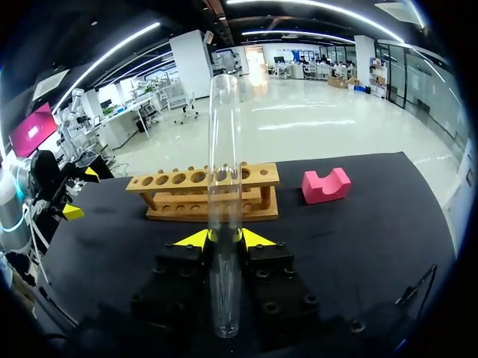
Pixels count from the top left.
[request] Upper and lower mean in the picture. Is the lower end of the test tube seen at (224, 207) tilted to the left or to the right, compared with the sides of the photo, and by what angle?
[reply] right by 1°
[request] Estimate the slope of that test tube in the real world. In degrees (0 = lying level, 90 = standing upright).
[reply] 41°
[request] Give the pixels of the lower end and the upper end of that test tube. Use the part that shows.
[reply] (227, 337) and (224, 74)
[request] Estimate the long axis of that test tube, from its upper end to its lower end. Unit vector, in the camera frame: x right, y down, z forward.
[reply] [0.02, 0.99, -0.12]
